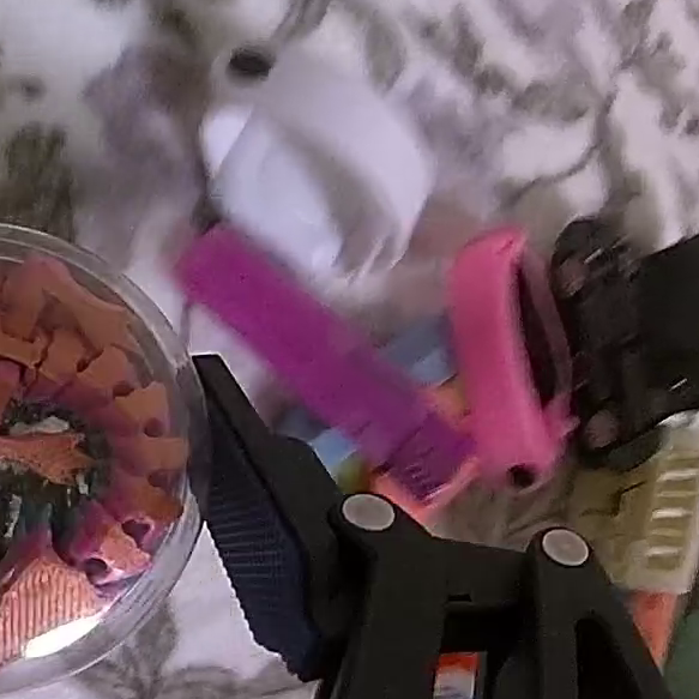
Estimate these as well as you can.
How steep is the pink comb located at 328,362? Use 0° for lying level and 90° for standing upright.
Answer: 21 degrees.
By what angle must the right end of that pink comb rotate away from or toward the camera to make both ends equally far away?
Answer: Turn it away from the camera by 4 degrees.
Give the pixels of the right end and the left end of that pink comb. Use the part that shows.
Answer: 454,489 and 195,236
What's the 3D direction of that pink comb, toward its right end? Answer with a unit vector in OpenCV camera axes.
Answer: [0.73, 0.68, -0.06]
